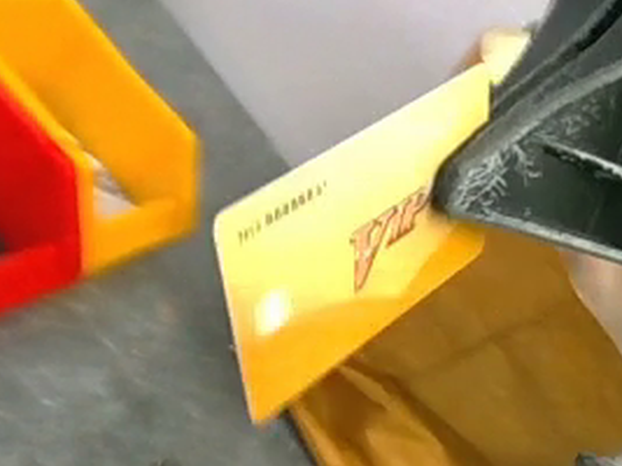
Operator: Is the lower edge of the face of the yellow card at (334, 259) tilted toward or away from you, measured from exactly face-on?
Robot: away from me
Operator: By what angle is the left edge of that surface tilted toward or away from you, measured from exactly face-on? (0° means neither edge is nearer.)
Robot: 46 degrees toward me
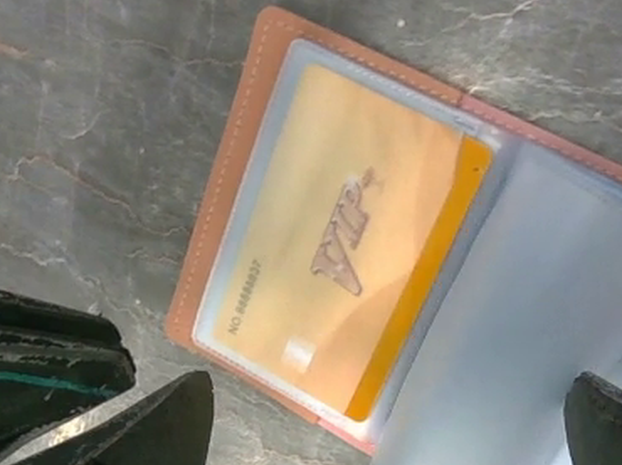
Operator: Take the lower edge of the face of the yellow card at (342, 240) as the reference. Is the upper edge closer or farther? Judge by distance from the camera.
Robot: closer
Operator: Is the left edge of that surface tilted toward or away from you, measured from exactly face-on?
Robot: away from me
